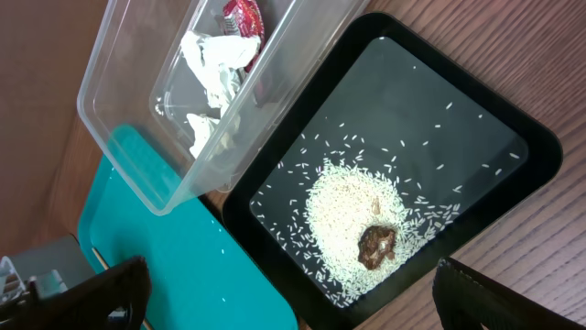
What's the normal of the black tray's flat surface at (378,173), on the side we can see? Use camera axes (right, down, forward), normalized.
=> x=-0.47, y=0.13, z=-0.87
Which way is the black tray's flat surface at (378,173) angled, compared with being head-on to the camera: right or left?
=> left
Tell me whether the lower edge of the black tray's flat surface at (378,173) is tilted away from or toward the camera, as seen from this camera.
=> away
